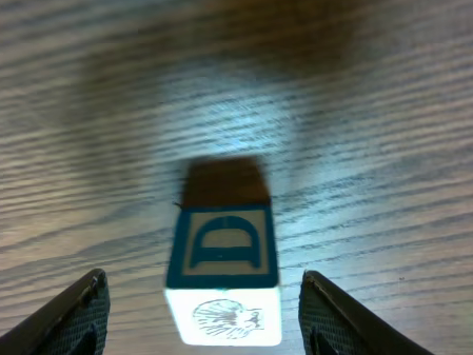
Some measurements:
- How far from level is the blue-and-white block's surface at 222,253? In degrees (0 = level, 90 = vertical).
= 87 deg
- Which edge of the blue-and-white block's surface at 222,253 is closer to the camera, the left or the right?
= right
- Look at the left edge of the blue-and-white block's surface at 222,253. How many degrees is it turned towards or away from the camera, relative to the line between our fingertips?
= away by 9 deg
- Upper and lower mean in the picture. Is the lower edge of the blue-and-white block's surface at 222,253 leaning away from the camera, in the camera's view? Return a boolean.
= false
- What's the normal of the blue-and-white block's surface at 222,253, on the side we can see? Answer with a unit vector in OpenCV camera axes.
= (-0.10, -0.73, -0.67)
